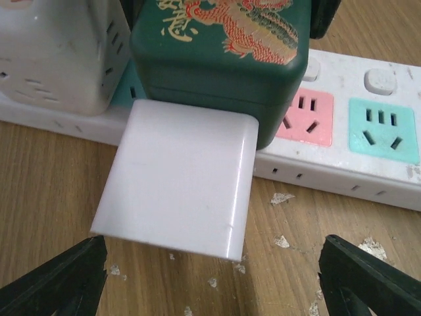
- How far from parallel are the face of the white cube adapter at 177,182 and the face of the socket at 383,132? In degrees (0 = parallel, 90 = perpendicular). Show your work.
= Normal (right, down, forward): [-0.01, -0.40, -0.92]
Other normal: [-0.01, -0.42, -0.91]
Result: 1°
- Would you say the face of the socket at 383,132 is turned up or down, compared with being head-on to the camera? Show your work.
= Normal (right, down, forward): [-0.01, -0.42, -0.91]
Result: up
